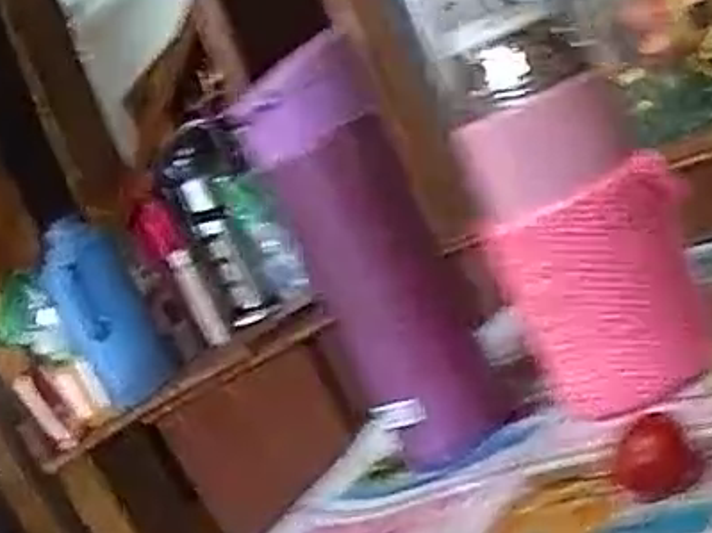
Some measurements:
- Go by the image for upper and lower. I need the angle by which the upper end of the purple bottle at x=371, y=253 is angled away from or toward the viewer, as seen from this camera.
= 4 degrees toward the viewer.
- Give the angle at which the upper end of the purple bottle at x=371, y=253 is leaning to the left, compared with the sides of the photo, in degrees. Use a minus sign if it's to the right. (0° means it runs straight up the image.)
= 24
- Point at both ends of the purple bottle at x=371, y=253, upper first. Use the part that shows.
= x=286, y=51 and x=467, y=454
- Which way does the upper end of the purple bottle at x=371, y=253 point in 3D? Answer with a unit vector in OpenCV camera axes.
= (-0.45, -0.89, -0.08)
